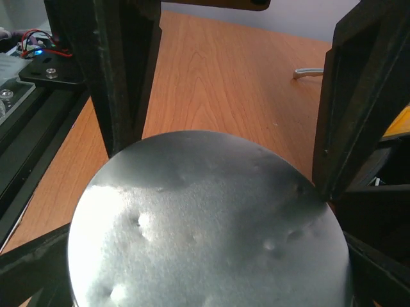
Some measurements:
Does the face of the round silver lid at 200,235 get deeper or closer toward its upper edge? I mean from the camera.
Deeper
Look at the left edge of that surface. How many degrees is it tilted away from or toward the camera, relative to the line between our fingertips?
Toward by 9°
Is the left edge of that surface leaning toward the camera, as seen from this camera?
Yes
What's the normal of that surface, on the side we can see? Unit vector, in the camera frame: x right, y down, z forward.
x=0.15, y=-0.69, z=-0.70
